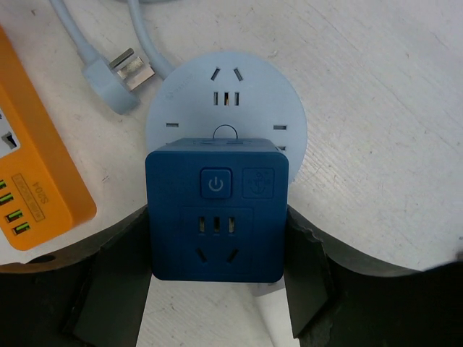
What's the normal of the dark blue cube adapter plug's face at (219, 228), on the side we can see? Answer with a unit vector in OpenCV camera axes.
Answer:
[-0.05, 0.16, -0.99]
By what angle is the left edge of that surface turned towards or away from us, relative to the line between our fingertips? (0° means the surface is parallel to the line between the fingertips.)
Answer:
Away by 2°.
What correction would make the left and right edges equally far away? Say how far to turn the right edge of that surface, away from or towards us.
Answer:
Turn it away from us by 5°.
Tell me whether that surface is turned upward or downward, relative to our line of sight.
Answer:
Down.
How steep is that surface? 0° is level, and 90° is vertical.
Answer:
2°.
